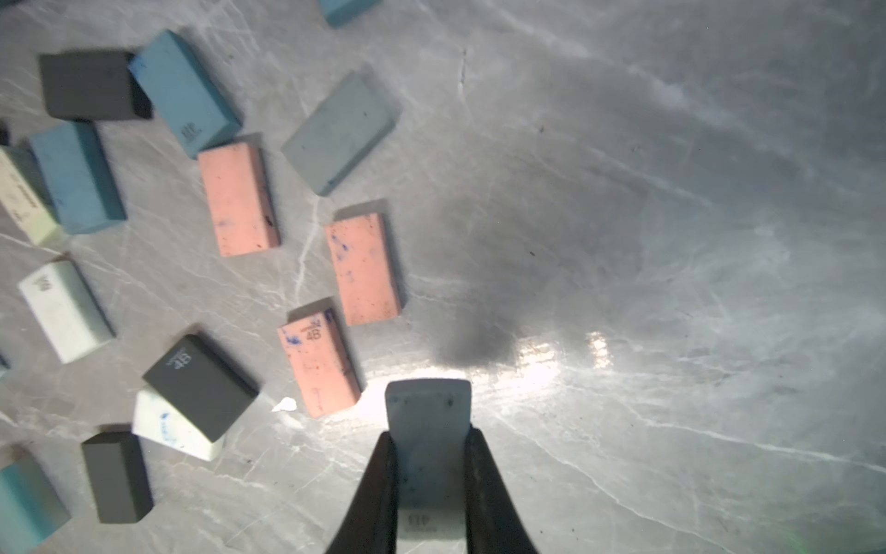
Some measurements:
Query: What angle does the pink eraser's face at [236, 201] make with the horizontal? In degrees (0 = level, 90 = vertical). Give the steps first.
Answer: Normal (right, down, forward): (-0.07, 0.17, -0.98)
Up: (-0.07, 0.16, -0.98)
Result: 0°
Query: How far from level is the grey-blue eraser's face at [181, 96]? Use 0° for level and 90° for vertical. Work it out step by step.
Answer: Normal (right, down, forward): (-0.06, 0.17, -0.98)
Up: (-0.07, 0.16, -0.98)
Result: 1°
